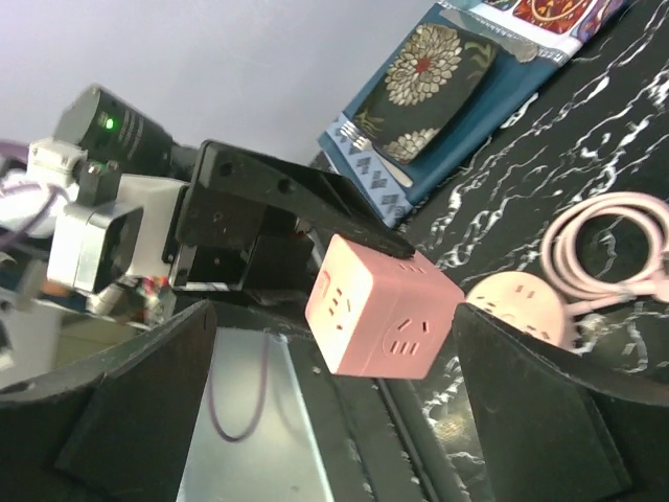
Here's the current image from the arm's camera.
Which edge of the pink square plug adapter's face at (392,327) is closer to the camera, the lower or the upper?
upper
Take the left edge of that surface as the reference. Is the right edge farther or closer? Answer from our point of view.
farther
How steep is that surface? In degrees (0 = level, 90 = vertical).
77 degrees
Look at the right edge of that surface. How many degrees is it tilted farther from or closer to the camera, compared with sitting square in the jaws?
farther by 17 degrees
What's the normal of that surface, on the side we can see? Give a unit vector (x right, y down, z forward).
[0.29, 0.43, -0.86]
